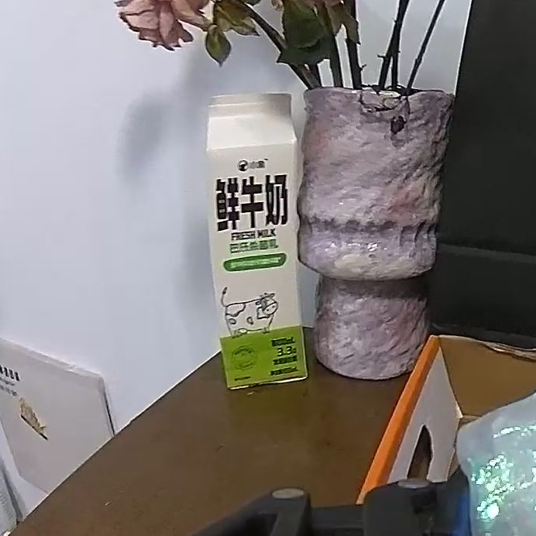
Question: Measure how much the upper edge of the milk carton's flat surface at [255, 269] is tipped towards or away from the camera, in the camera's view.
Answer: Towards by 16°

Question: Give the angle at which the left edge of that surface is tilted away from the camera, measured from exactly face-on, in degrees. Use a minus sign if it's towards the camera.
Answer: -4

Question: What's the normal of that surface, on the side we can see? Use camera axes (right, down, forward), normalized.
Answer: x=0.09, y=0.27, z=-0.96

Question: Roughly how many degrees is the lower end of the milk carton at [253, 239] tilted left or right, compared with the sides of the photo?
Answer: Right by 3°

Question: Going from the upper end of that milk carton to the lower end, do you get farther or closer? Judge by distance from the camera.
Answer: Farther

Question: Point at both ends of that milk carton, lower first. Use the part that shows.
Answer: [267, 383] and [251, 95]

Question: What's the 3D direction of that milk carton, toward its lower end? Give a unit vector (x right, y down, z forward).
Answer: x=0.08, y=0.96, z=0.26

